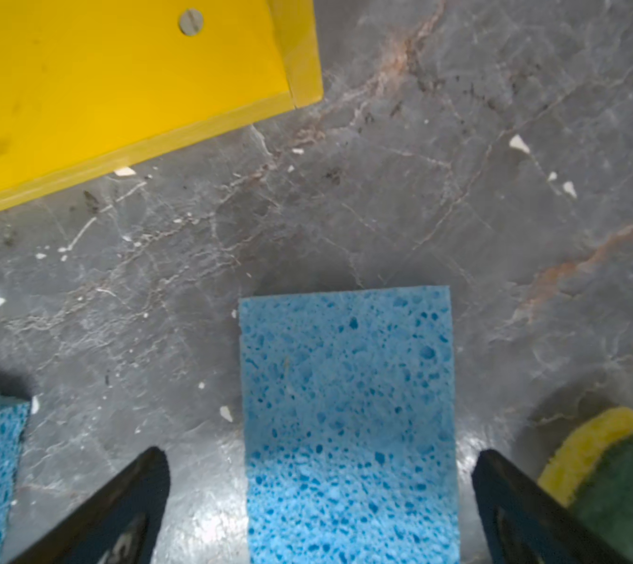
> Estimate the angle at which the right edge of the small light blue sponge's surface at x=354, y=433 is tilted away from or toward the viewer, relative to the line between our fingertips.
6 deg toward the viewer
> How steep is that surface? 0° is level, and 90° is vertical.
1 deg
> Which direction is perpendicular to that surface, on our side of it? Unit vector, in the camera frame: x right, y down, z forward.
(-0.11, 0.00, -0.99)
